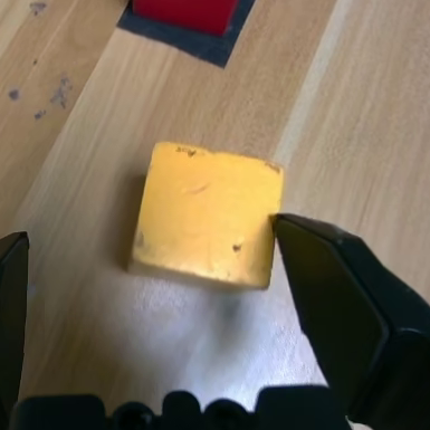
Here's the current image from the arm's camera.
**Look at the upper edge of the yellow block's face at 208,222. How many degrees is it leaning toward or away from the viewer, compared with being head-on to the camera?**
12° away.

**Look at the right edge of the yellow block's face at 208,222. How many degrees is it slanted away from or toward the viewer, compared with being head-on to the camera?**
13° away.

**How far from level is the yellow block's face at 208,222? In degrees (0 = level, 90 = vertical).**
1°.

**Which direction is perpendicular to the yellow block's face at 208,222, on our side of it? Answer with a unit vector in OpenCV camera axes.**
(0.23, -0.22, -0.95)

